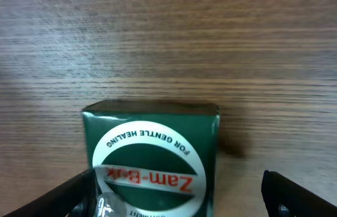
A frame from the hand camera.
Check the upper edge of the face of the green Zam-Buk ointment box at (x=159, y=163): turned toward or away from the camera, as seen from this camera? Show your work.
Normal (right, down, forward): x=-0.20, y=0.20, z=-0.96
Result: Toward
